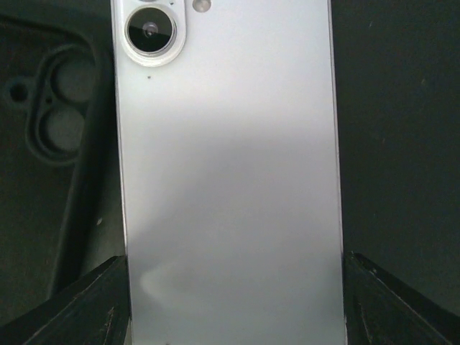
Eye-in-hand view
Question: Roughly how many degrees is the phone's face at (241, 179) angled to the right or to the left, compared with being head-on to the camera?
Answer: Right by 5 deg.

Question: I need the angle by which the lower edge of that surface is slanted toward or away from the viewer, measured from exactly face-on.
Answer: Away by 3 deg.

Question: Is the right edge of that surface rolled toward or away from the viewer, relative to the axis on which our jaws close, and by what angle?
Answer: Away by 3 deg.

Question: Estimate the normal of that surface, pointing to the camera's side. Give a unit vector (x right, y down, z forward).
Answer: (0.04, 0.02, -1.00)

